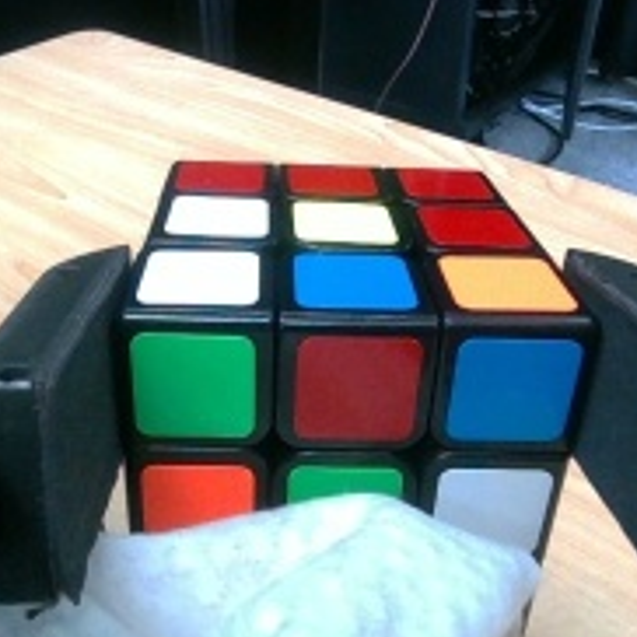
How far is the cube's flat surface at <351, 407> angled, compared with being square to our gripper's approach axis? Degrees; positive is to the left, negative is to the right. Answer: -1
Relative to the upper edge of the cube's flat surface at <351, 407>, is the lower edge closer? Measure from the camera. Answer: no
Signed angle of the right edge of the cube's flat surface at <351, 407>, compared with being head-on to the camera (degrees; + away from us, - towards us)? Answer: 8
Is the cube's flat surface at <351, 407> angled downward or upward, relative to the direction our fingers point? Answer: down
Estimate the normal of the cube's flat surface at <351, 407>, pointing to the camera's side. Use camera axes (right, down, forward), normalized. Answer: (0.07, 0.52, -0.85)
